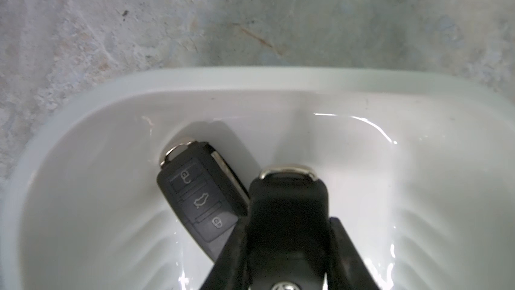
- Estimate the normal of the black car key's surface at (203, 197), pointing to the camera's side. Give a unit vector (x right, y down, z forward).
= (-0.08, 0.19, -0.98)
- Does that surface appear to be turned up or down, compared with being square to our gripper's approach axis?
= up
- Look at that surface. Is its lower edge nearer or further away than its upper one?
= further away
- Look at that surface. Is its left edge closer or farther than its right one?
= farther
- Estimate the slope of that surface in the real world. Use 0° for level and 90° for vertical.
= 3°
